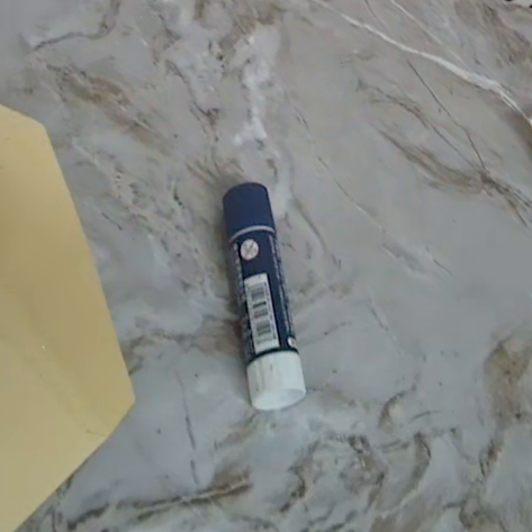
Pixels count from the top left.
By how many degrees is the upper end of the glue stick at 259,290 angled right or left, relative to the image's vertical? 9° left
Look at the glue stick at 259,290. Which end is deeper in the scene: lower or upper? upper
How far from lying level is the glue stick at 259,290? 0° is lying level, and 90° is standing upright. 1°
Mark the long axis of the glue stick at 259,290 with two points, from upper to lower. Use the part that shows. 243,183 and 277,409
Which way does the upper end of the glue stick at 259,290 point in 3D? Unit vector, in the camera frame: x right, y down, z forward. (-0.17, -0.89, 0.42)
